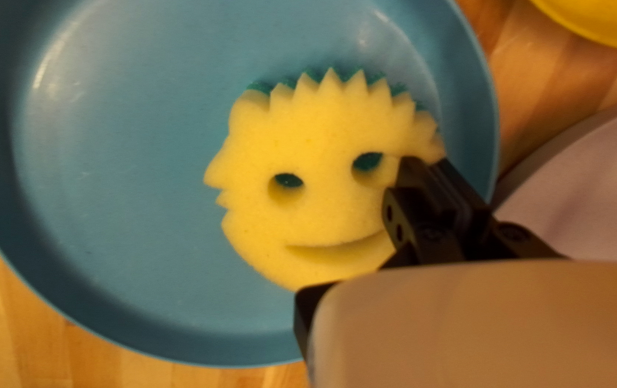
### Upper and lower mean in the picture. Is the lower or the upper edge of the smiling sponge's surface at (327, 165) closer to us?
Upper.

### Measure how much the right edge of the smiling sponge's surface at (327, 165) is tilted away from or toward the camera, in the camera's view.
Away by 5 deg.

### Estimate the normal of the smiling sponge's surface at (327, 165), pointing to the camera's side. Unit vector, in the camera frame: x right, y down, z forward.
x=0.03, y=0.42, z=-0.91

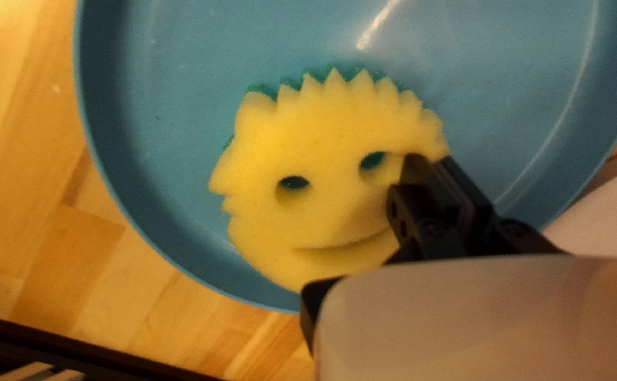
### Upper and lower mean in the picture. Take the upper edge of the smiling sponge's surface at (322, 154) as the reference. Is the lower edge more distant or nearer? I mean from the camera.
More distant.

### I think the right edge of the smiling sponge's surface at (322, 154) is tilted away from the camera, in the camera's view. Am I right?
Yes.

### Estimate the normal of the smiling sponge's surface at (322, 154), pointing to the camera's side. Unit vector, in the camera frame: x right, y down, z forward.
x=0.12, y=0.47, z=-0.87

